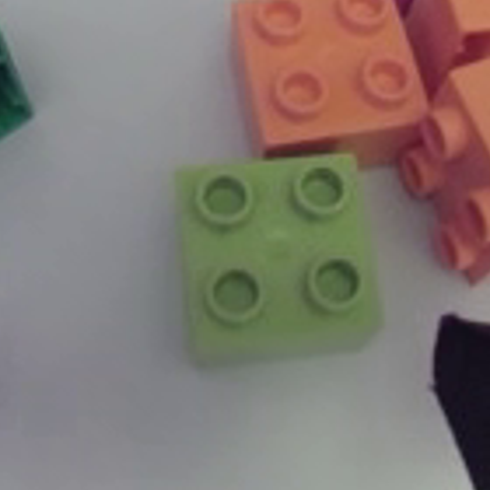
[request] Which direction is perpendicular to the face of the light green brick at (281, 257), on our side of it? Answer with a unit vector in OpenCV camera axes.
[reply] x=0.03, y=-0.32, z=-0.95
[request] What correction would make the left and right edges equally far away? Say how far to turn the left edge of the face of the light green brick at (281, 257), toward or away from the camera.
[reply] turn it away from the camera by 4 degrees
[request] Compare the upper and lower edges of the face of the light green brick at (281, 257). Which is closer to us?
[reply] the lower edge
